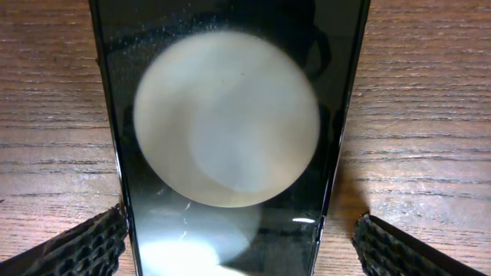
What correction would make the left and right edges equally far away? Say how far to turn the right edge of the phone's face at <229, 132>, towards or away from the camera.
Turn it away from the camera by 5°.
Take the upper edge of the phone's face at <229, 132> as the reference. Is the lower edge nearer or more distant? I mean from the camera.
More distant.
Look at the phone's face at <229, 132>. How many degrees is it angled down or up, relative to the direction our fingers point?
Up by 4°.
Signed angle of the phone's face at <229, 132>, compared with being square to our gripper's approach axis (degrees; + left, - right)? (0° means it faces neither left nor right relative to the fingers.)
1
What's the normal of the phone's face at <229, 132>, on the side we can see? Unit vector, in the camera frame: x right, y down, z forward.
x=-0.02, y=0.37, z=-0.93
